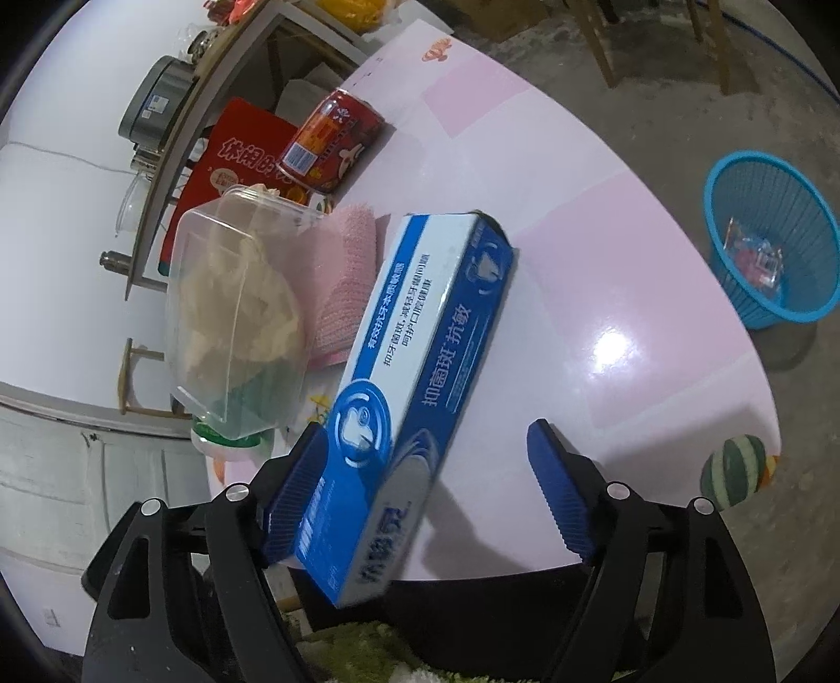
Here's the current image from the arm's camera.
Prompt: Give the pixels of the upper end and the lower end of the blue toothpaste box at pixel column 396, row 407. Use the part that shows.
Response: column 468, row 207 and column 328, row 605

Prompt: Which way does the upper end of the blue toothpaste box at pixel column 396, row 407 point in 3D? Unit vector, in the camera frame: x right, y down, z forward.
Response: (0.34, -0.94, 0.01)

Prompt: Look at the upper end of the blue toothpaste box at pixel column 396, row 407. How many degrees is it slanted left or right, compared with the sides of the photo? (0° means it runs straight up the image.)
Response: Right by 19°.

